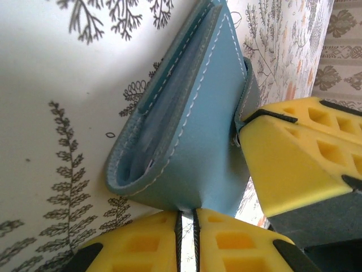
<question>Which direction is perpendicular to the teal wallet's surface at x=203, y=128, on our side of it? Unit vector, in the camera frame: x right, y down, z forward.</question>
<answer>x=0.82, y=0.18, z=-0.54</answer>
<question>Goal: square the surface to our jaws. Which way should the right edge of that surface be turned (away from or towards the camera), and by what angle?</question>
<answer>Turn it 56 deg towards the camera</answer>
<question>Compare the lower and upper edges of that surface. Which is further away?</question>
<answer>Lower</answer>
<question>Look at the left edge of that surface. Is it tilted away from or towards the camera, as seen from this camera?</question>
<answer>Towards</answer>
